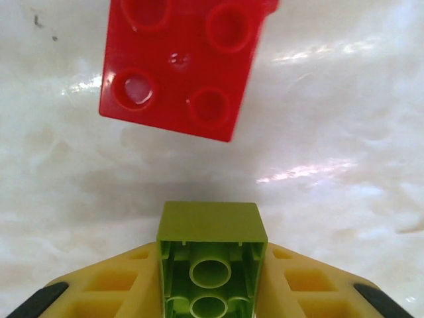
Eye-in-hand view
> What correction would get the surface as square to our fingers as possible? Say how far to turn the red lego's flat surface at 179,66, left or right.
turn it 3 deg left
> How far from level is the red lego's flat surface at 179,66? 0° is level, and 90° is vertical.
3 deg
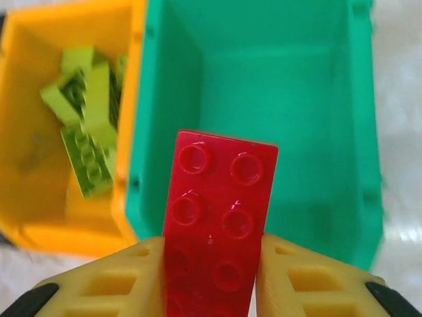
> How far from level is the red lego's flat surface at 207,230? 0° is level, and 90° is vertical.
16 deg
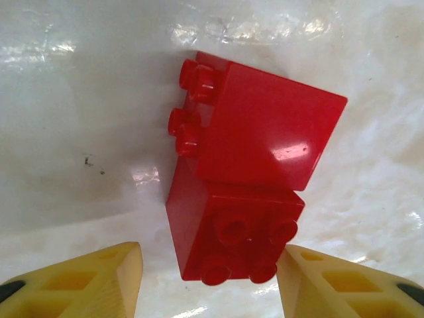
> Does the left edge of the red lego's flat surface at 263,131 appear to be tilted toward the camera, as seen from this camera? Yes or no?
yes
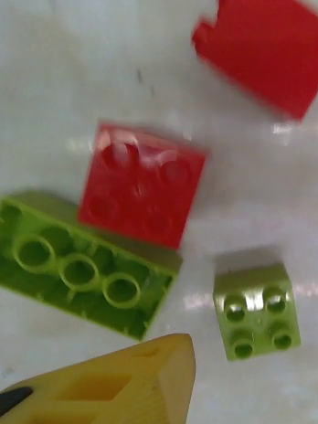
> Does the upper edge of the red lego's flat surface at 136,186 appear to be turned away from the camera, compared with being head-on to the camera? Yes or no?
no
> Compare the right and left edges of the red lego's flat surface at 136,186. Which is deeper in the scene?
the left edge
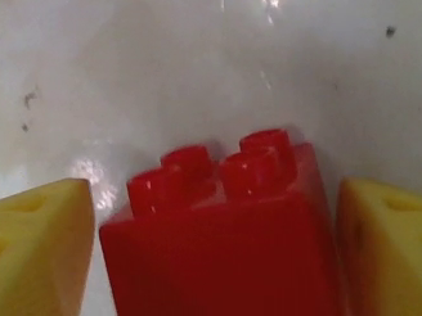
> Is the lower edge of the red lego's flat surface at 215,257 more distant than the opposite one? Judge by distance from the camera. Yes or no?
yes
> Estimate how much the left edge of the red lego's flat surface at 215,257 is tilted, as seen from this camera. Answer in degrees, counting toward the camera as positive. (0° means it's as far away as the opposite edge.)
-15
